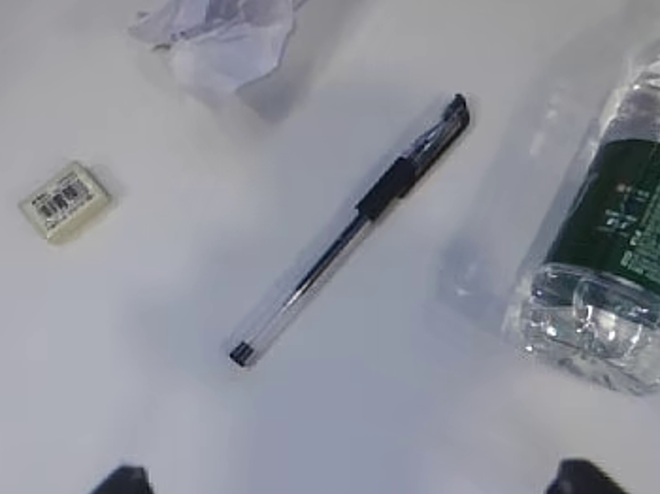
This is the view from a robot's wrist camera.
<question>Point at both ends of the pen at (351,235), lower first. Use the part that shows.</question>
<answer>(237,365) and (468,101)</answer>
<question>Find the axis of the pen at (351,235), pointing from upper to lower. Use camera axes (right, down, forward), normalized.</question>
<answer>(-0.66, 0.75, -0.08)</answer>
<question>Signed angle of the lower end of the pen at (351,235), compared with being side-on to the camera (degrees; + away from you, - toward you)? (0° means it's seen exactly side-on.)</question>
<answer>-6</answer>
